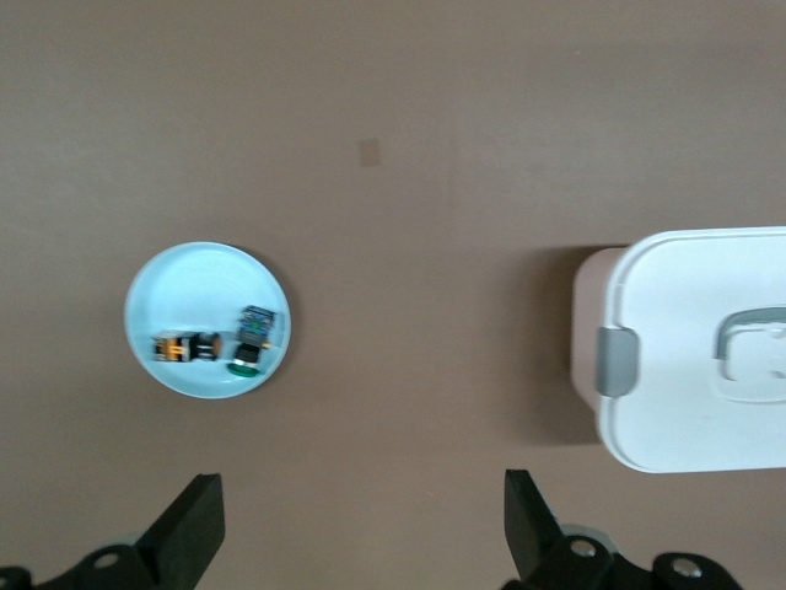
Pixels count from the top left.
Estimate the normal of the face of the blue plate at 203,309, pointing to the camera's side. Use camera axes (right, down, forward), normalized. x=0.04, y=0.12, z=-0.99
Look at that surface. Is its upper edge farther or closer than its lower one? closer
